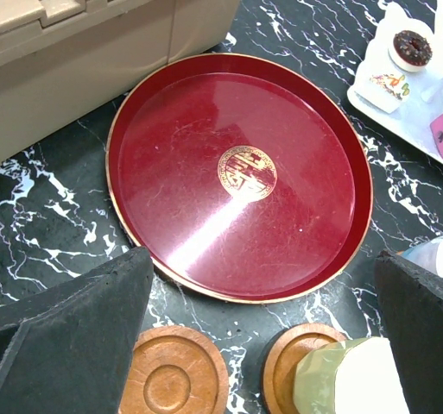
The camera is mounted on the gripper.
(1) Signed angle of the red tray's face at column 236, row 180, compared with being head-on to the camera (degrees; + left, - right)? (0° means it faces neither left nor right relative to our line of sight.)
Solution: -15
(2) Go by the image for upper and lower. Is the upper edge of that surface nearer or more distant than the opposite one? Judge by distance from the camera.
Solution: more distant
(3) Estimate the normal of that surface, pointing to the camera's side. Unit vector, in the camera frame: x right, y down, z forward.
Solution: x=0.20, y=-0.35, z=-0.91
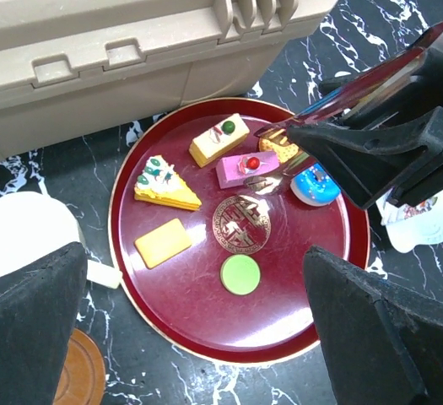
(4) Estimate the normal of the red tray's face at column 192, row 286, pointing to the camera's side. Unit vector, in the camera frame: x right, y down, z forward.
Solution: x=0.24, y=-0.22, z=-0.94
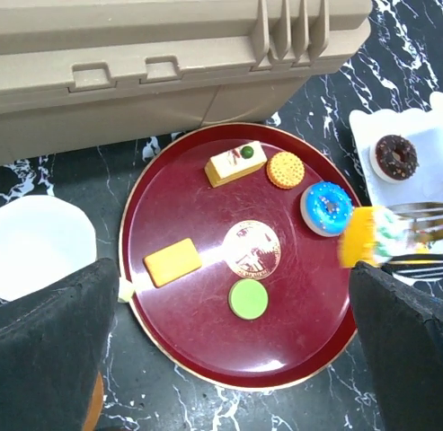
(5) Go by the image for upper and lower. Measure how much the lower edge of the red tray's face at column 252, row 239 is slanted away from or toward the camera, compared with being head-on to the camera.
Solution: 12° toward the camera
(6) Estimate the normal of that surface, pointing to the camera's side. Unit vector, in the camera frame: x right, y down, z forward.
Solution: x=0.27, y=-0.25, z=-0.93
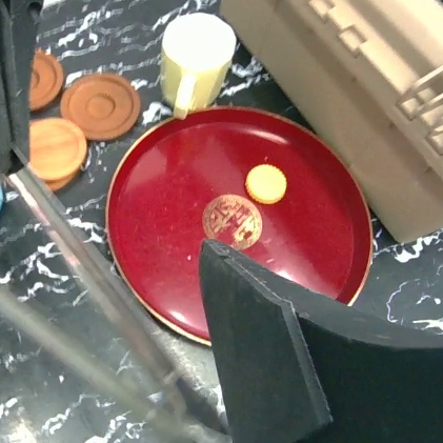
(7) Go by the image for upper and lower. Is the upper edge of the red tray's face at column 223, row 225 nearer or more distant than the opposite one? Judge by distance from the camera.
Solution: more distant
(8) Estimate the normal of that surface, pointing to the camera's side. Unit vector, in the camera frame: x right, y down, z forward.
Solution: x=0.19, y=-0.35, z=-0.92
